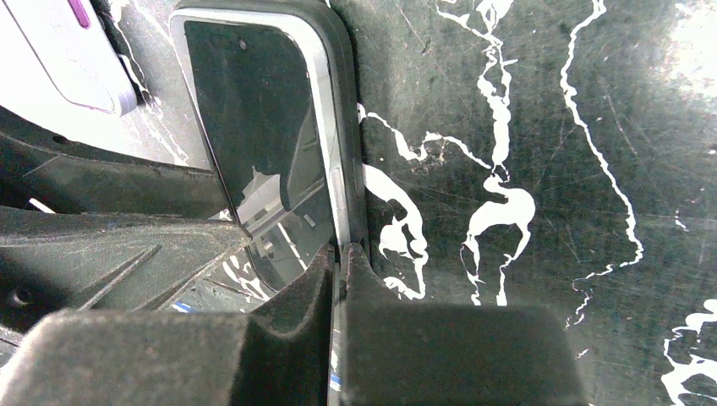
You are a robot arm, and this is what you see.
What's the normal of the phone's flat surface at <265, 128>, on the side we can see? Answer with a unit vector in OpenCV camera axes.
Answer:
(-0.55, 0.55, -0.63)
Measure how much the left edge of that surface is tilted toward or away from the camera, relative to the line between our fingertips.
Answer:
away by 34 degrees
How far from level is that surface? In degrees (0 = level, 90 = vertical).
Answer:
3 degrees
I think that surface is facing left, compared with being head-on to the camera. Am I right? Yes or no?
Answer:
yes
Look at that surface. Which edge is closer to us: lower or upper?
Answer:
upper
